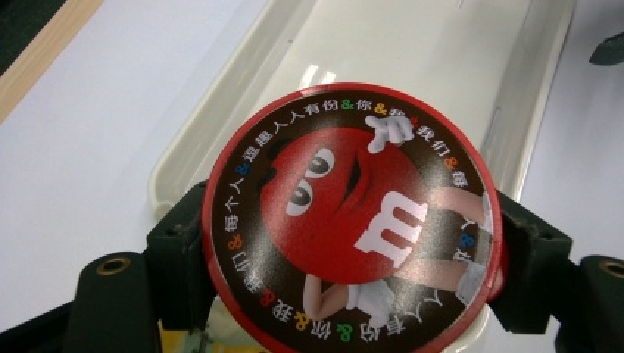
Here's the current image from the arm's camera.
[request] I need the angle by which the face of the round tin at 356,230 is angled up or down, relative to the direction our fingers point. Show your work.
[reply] Normal (right, down, forward): x=-0.05, y=-0.28, z=-0.96
Fingers: x=0.00, y=-0.30, z=0.95
Result: 34° up
